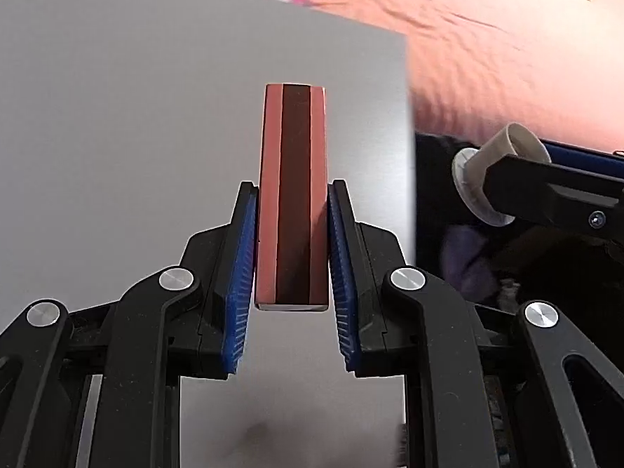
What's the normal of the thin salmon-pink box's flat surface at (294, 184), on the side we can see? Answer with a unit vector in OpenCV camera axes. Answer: (0.07, -0.26, -0.96)
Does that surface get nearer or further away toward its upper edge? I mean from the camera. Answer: further away
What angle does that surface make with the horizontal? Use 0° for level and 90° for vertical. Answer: 15 deg
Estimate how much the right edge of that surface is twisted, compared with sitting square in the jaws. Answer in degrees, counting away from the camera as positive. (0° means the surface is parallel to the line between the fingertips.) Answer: 1
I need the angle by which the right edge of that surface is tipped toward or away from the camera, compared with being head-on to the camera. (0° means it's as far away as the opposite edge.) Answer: 2 deg away
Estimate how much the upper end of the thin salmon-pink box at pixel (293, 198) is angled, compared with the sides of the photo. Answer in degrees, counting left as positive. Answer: -2
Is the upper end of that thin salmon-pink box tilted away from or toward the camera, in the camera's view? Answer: away
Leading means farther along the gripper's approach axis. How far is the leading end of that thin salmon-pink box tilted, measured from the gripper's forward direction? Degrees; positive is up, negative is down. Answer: 42
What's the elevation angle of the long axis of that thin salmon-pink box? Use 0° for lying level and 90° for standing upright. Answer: 12 deg
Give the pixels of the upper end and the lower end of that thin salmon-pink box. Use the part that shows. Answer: (298, 84) and (289, 311)
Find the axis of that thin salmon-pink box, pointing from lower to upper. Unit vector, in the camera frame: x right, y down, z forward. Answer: (0.02, -0.97, 0.26)
